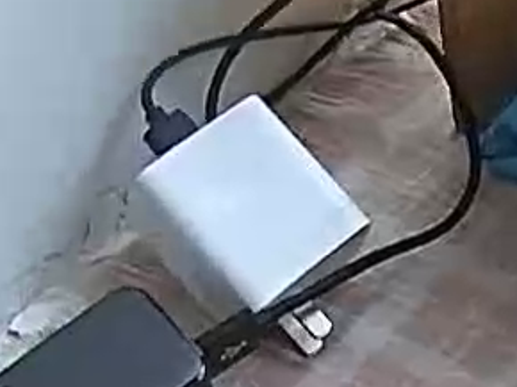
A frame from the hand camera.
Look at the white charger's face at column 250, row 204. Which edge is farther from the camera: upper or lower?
upper
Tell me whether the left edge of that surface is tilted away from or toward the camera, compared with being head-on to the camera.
toward
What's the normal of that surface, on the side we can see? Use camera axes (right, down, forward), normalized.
x=0.21, y=-0.50, z=-0.84
